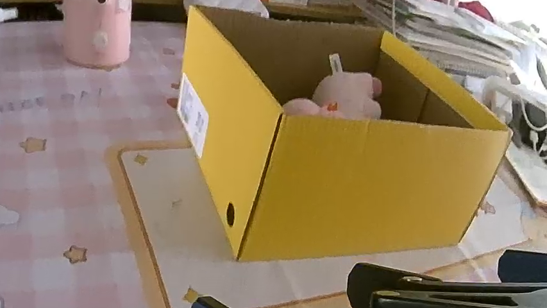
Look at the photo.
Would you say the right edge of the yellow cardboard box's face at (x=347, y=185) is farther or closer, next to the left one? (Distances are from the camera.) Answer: farther
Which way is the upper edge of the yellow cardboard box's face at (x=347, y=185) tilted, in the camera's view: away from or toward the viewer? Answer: toward
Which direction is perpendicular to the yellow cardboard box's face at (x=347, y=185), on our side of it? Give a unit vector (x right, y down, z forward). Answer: x=0.35, y=0.57, z=-0.75
